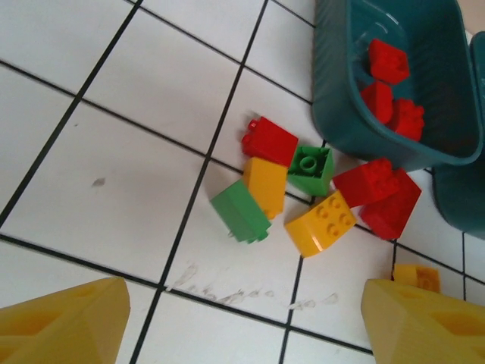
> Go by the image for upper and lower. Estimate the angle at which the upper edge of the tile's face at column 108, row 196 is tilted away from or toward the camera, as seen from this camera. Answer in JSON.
{"direction": "away", "degrees": 13}
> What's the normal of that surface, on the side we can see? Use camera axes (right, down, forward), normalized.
[0.40, -0.28, -0.87]
